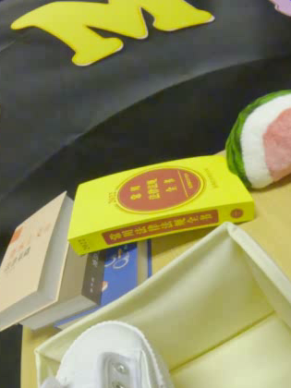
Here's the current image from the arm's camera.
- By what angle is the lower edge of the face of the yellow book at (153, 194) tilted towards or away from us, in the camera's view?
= 53° towards
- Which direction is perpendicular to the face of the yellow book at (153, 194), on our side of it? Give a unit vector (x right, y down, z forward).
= (-0.25, -0.77, -0.59)
